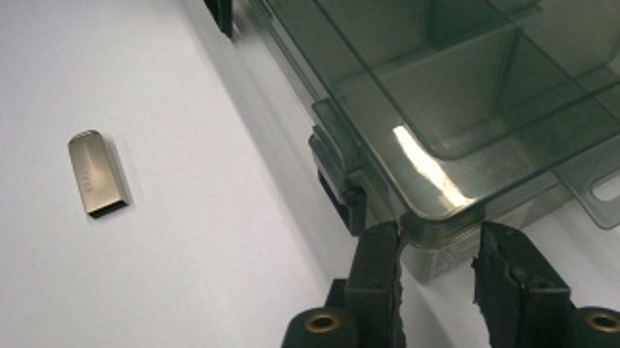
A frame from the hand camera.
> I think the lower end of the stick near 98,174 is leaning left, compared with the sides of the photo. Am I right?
No
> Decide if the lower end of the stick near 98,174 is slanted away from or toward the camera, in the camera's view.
Toward
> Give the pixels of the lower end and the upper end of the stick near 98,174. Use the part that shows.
110,215 and 85,131
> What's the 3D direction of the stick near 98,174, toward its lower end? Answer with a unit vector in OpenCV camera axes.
[0.40, 0.71, -0.59]
